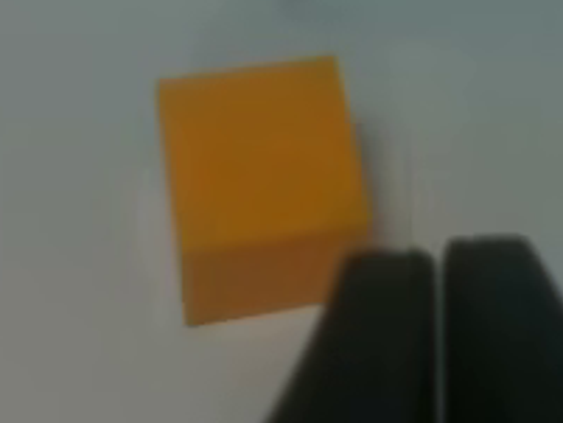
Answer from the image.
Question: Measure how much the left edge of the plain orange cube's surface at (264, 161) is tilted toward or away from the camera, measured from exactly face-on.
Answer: Toward by 3 deg.

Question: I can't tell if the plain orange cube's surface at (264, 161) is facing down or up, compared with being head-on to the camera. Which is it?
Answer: Up.

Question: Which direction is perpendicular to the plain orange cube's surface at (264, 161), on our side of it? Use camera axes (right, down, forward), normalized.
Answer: [0.06, -0.43, -0.90]

